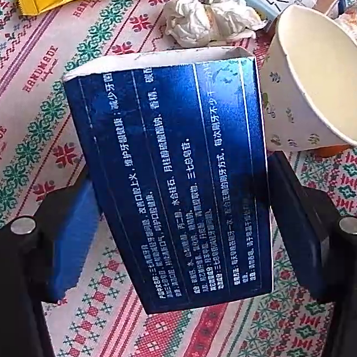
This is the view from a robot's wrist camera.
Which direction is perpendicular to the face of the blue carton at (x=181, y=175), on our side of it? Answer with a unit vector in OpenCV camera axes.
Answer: x=0.08, y=0.46, z=-0.88
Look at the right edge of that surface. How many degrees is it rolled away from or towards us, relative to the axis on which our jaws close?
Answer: 5° away from us
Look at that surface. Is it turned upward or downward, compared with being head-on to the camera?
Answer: downward
